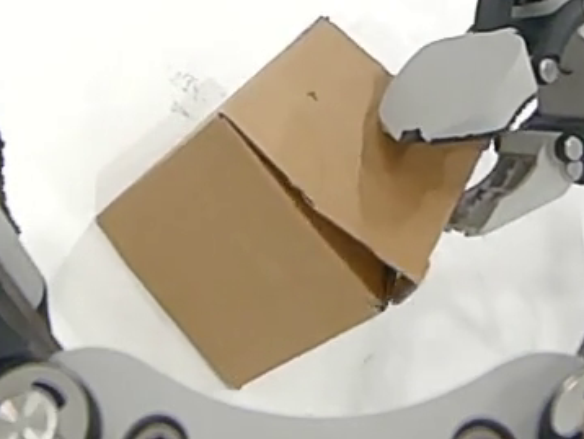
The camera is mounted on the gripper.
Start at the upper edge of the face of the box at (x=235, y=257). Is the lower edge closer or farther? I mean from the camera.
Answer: farther
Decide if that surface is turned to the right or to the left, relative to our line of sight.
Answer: to the left
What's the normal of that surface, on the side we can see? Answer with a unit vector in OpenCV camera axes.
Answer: (-0.44, 0.51, -0.74)
